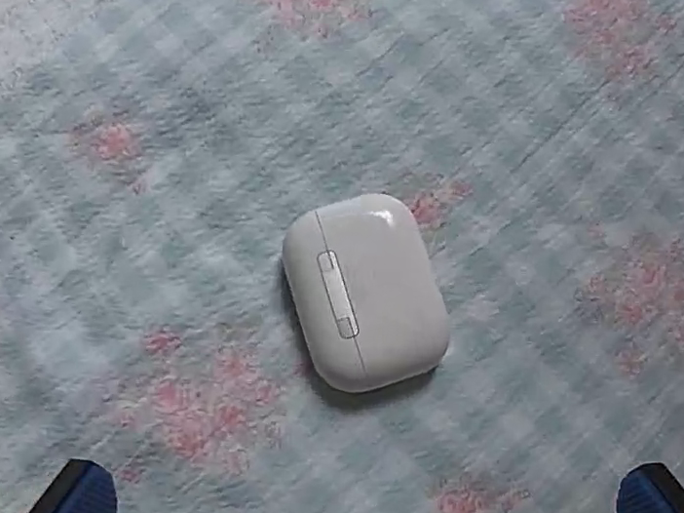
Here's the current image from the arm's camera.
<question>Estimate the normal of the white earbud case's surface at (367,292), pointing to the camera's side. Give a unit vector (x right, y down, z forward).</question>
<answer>x=0.02, y=-0.19, z=-0.98</answer>
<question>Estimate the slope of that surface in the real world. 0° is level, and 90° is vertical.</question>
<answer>0°.</answer>
